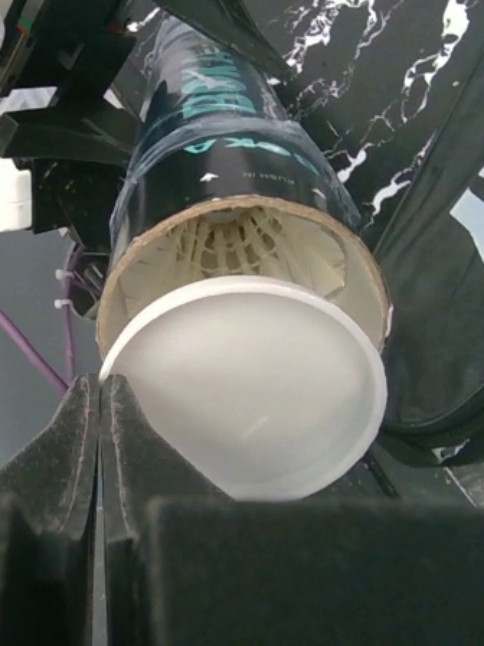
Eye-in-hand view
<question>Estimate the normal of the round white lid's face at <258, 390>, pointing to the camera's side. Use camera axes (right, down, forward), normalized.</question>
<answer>(0.10, 0.40, -0.91)</answer>
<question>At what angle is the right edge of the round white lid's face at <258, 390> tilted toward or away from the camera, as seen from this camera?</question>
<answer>away from the camera by 8°</answer>
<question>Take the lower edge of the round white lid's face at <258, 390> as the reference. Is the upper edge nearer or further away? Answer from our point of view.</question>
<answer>nearer</answer>
